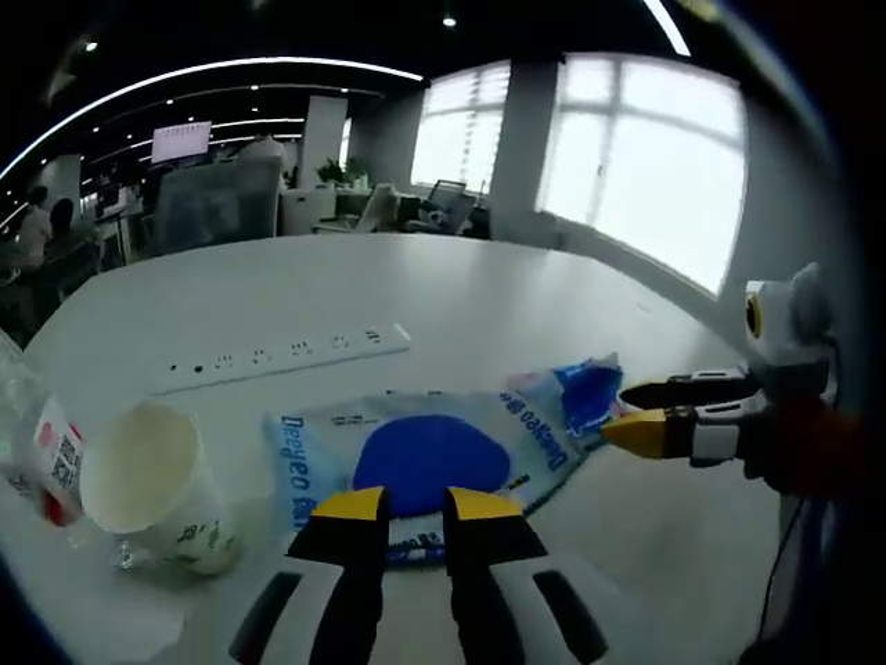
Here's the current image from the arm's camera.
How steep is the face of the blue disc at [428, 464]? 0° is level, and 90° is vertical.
3 degrees
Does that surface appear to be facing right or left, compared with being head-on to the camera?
right
